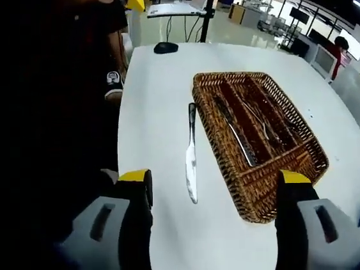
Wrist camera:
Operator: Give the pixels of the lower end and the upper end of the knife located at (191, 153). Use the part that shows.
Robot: (192, 203) and (192, 103)
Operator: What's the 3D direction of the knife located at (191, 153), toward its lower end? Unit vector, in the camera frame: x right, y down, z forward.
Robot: (-0.07, 0.87, -0.48)
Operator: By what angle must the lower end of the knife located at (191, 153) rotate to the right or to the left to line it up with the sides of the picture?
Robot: 0 deg
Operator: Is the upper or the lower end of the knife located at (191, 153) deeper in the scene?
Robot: upper
